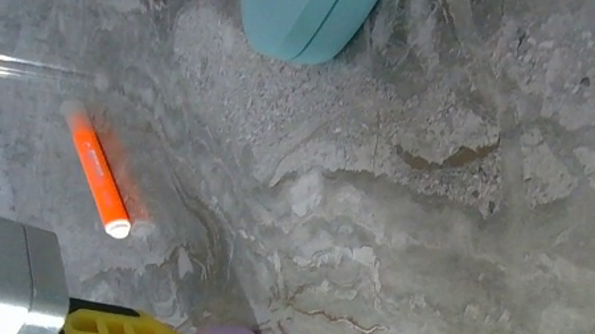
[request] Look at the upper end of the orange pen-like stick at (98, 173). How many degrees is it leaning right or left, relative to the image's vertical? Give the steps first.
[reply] Ends: upper (71, 101); lower (122, 238)
Result: Left by 20 degrees
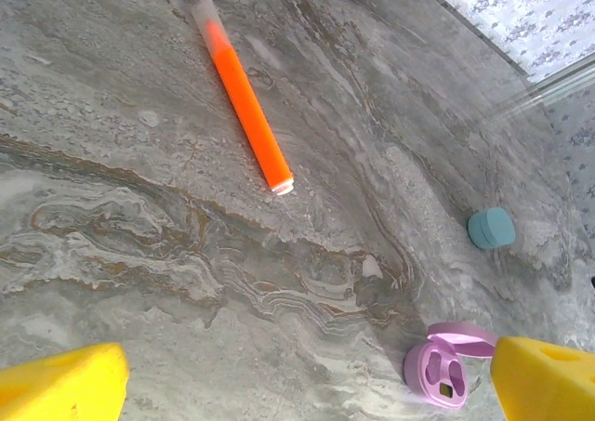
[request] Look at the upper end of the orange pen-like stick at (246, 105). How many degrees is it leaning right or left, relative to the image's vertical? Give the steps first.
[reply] Ends: upper (198, 1); lower (286, 193)
Result: Left by 24 degrees
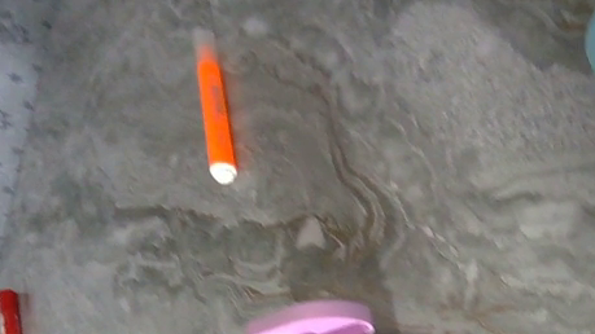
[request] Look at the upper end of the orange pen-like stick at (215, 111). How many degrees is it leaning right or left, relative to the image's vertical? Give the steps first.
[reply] Ends: upper (203, 30); lower (225, 184)
Result: Left by 8 degrees
